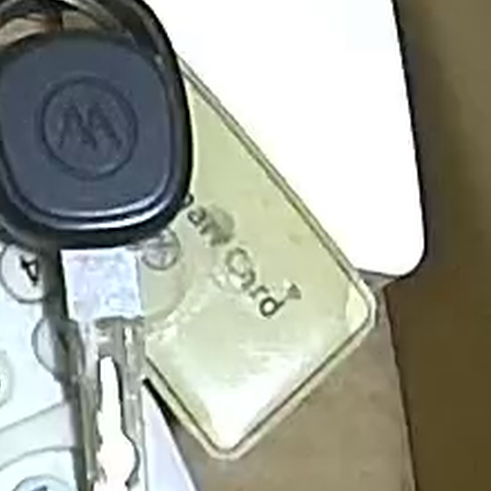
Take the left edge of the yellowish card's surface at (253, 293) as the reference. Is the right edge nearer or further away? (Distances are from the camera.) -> further away
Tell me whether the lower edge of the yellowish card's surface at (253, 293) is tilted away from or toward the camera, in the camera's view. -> toward the camera
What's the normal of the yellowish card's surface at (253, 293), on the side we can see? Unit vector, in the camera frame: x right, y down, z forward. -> (0.39, -0.36, -0.85)
